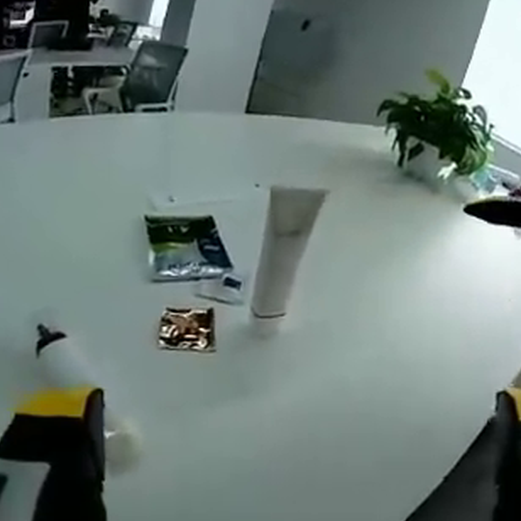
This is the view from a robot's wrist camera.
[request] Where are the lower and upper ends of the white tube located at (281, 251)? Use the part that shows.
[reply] (264, 320) and (298, 183)
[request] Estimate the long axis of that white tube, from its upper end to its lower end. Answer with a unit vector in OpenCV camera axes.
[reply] x=-0.17, y=0.82, z=0.55
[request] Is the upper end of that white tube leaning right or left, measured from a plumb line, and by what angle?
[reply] Left by 1 degree
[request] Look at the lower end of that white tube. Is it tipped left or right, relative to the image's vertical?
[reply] Left
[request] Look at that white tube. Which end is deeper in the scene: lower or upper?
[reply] Lower
